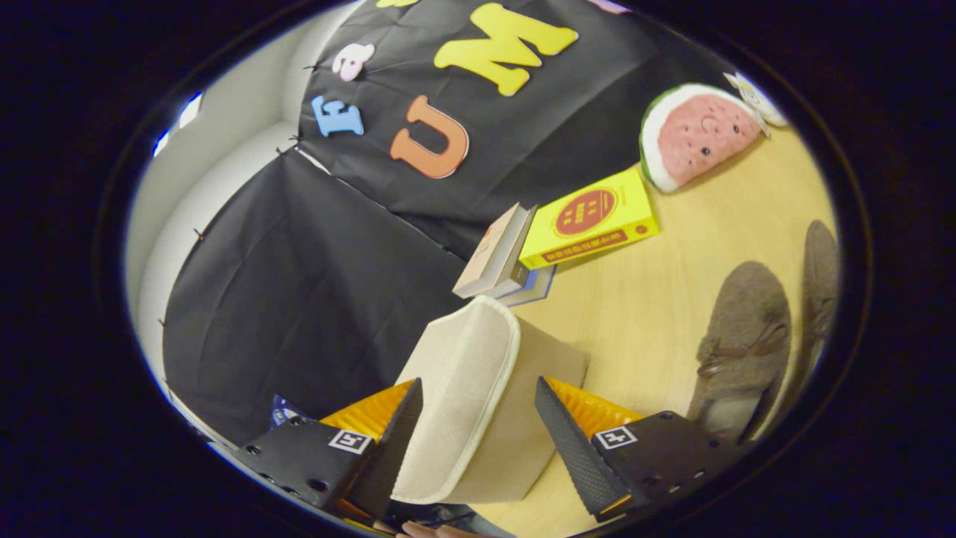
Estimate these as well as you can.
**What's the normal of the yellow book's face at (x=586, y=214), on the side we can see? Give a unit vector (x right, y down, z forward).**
[-0.73, -0.57, -0.38]

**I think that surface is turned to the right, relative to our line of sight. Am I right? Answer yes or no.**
No.

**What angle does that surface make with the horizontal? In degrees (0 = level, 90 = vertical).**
9 degrees.

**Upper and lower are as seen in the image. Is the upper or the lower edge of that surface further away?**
Upper.

